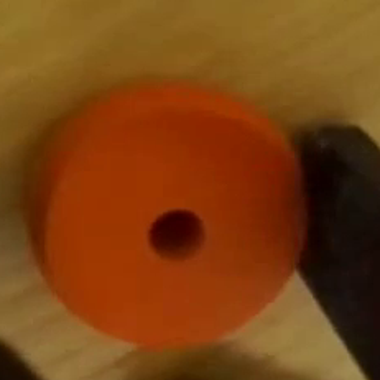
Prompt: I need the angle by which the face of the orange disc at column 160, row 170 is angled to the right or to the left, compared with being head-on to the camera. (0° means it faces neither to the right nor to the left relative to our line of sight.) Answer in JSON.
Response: {"direction": "right", "degrees": 16}

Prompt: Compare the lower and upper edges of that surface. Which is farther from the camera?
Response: the lower edge

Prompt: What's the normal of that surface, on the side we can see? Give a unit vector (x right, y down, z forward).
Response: [0.27, 0.39, -0.88]

